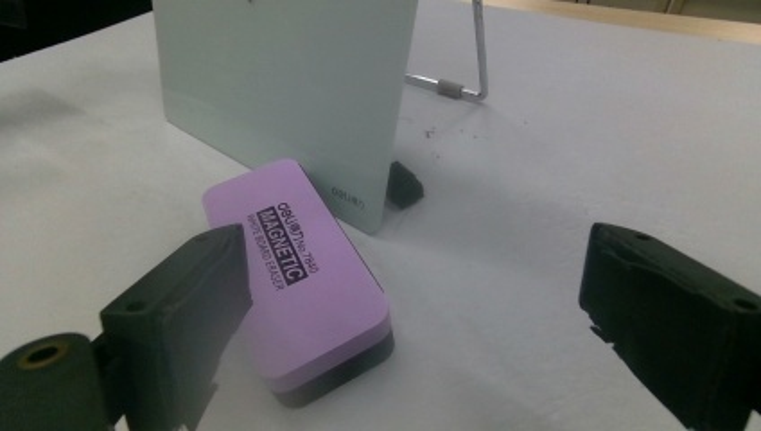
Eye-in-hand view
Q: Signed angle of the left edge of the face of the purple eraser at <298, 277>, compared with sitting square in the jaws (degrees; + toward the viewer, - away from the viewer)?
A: -7
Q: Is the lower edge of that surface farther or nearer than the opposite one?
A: Nearer.
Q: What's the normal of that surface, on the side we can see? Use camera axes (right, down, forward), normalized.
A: [-0.11, -0.68, -0.72]
